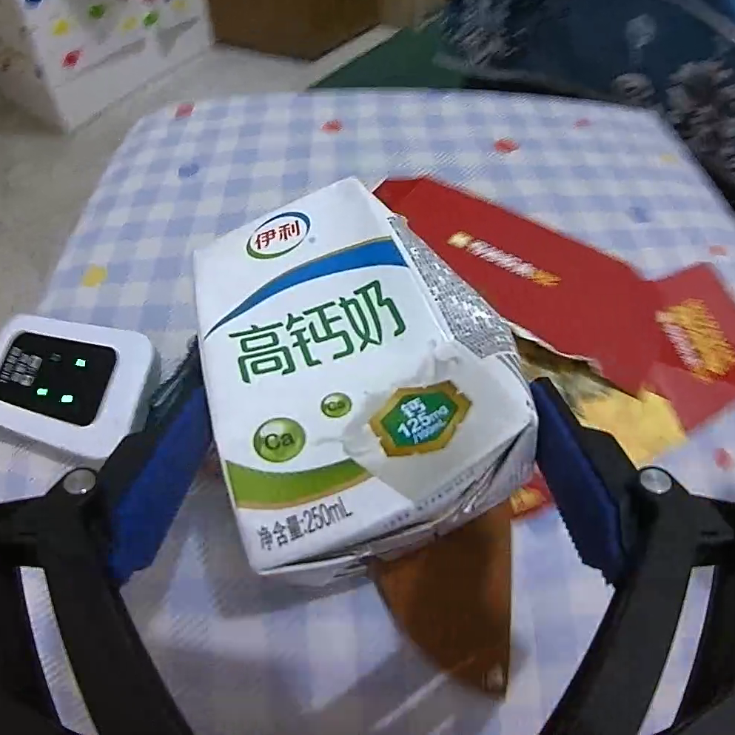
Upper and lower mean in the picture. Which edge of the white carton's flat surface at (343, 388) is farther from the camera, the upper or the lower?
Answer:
the upper edge
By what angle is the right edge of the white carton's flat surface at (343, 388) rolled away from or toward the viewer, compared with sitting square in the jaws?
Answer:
7 degrees toward the viewer
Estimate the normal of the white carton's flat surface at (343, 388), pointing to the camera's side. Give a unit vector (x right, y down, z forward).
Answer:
[-0.10, -0.47, -0.87]
